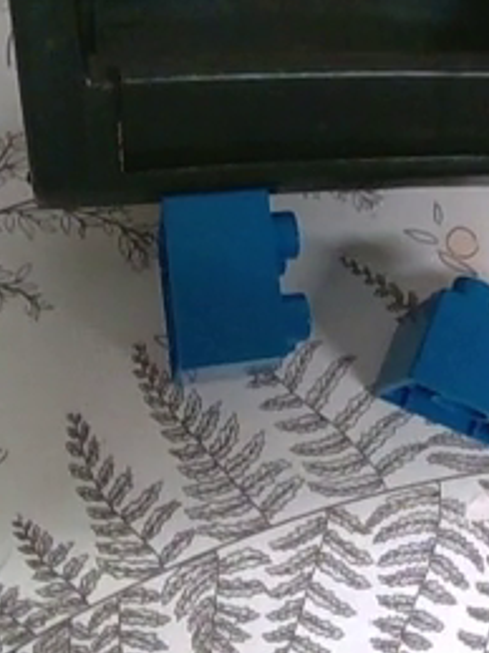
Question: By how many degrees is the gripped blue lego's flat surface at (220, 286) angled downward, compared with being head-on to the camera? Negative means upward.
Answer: -11

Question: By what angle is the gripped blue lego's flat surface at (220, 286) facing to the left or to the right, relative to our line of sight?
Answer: Right by 3°.

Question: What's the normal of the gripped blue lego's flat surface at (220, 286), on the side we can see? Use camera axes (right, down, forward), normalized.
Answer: (0.08, -0.15, -0.99)

